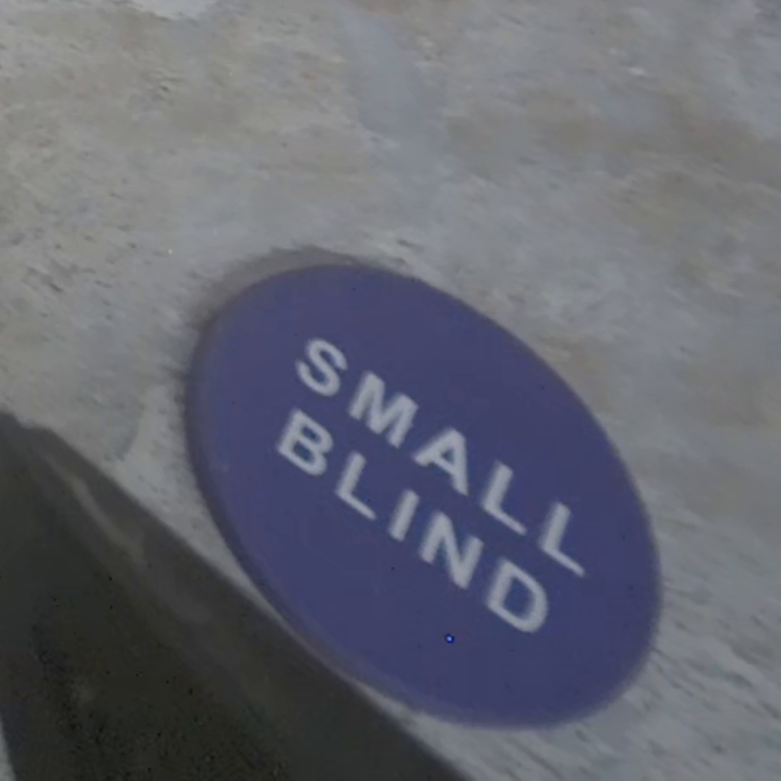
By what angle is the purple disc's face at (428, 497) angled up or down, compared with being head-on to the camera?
13 deg up
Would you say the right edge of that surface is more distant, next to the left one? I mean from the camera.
Yes
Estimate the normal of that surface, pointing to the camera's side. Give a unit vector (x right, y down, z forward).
(0.45, -0.26, -0.86)
